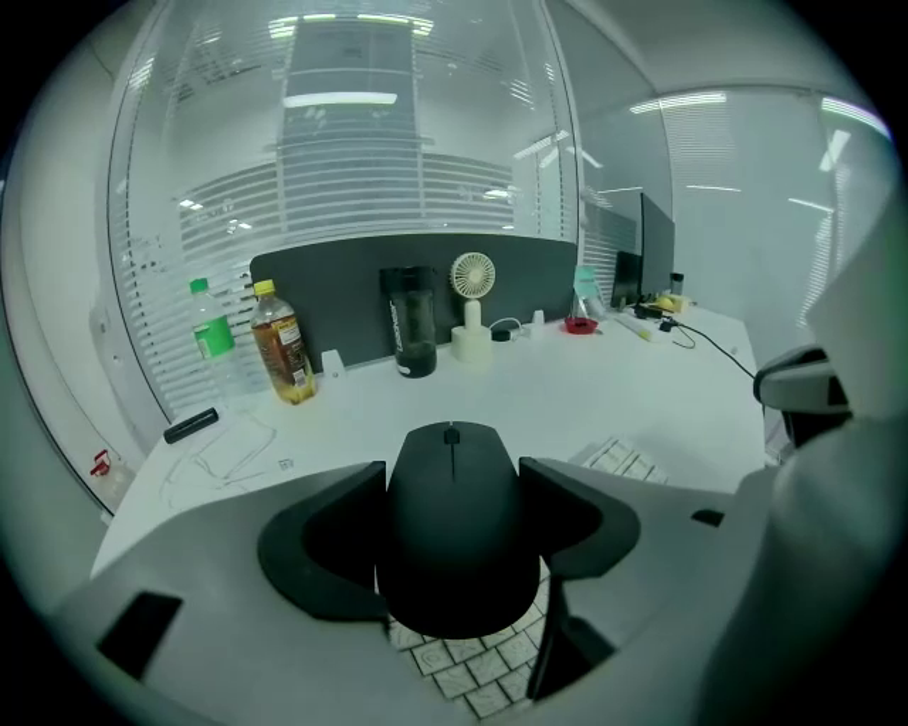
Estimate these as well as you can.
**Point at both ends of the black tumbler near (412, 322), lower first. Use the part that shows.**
(420, 377) and (405, 266)

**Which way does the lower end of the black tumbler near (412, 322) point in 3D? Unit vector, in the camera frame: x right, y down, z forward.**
[0.05, 0.87, 0.49]

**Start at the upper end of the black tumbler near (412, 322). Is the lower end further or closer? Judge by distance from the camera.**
further

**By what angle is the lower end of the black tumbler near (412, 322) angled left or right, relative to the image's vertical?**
right by 8 degrees

